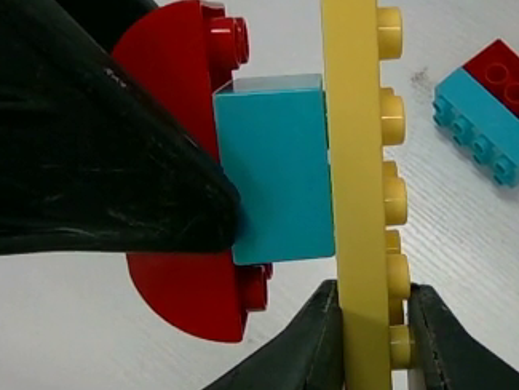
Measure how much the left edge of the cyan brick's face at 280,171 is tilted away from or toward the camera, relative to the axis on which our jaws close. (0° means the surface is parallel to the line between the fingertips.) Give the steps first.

Normal (right, down, forward): [-0.15, 0.22, -0.96]
Line between the fingertips: [0.98, -0.01, -0.20]
Result: 3° toward

